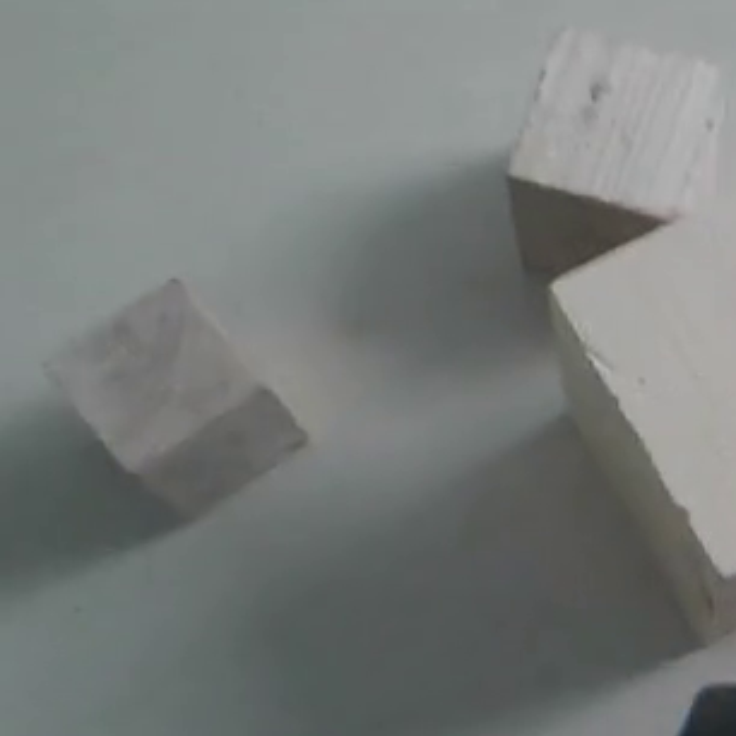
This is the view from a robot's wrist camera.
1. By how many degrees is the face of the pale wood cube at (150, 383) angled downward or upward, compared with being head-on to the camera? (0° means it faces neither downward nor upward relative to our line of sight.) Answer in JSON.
{"direction": "up", "degrees": 22}
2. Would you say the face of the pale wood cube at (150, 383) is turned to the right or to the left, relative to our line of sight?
Left.
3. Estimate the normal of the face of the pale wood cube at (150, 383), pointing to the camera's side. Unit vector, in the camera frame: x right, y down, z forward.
x=-0.19, y=-0.38, z=-0.91
